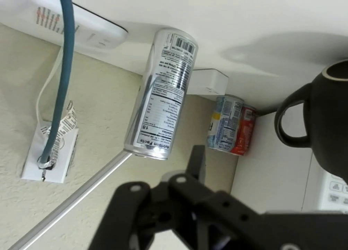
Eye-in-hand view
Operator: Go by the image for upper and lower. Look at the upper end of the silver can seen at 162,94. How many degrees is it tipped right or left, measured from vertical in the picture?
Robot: right by 15°
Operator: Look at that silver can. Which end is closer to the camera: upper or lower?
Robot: lower
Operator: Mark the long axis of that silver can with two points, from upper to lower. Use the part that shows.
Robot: 179,30 and 146,157
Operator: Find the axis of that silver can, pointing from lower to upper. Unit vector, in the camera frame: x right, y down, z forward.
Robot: (0.24, -0.97, 0.09)
